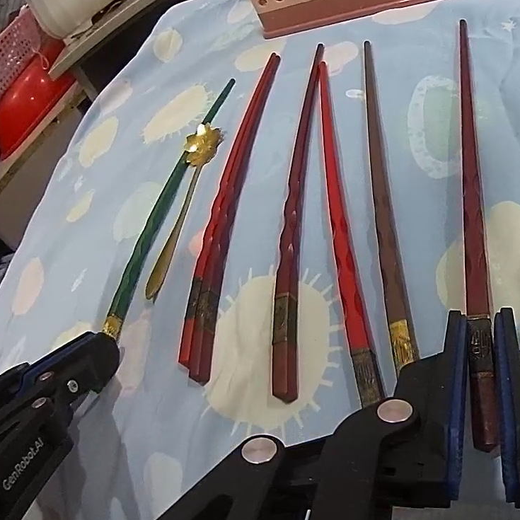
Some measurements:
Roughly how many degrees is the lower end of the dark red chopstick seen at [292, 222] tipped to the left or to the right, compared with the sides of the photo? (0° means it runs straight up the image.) 6° to the left
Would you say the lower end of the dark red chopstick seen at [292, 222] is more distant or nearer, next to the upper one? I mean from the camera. nearer
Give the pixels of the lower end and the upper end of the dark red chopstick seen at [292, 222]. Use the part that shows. [285, 402] and [320, 44]
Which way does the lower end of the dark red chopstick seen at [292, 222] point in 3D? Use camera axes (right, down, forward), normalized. x=-0.11, y=0.81, z=-0.58
